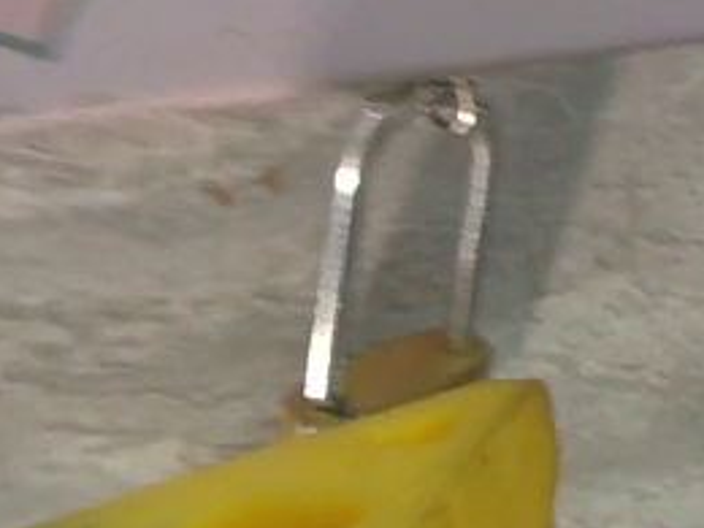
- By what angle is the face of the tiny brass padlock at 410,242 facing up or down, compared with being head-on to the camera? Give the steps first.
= Normal (right, down, forward): (0.48, 0.06, -0.88)
Result: 3° down.
